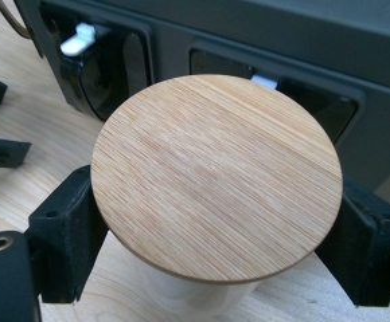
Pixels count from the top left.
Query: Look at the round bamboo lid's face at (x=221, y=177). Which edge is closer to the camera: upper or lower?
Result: The lower edge
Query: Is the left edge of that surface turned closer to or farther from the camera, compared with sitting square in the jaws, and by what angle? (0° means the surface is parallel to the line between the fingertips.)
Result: Farther from the camera by 1°
